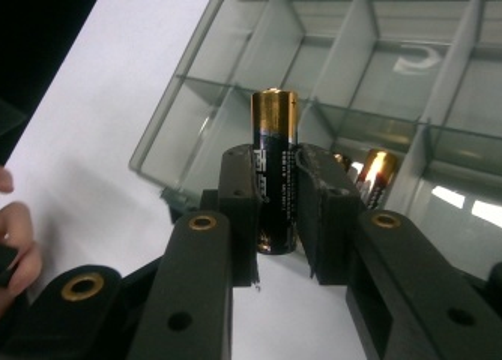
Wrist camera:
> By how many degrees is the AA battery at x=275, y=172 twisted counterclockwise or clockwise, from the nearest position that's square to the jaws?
Counterclockwise by 5°.
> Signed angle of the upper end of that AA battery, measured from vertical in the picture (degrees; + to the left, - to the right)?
4
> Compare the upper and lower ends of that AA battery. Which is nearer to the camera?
The upper end.
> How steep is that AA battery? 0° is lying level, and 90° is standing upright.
27°.
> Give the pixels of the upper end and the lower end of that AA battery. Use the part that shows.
x=270, y=89 and x=281, y=254
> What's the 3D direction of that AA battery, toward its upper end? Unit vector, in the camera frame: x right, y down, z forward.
x=-0.07, y=-0.98, z=-0.17
